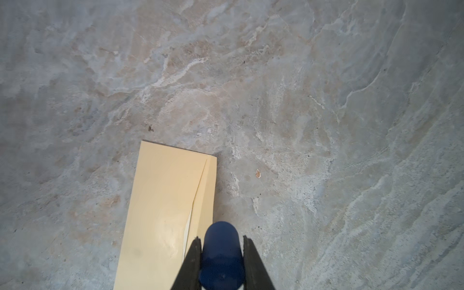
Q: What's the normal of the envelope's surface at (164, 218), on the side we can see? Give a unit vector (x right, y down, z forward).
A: x=-0.03, y=-0.09, z=-1.00
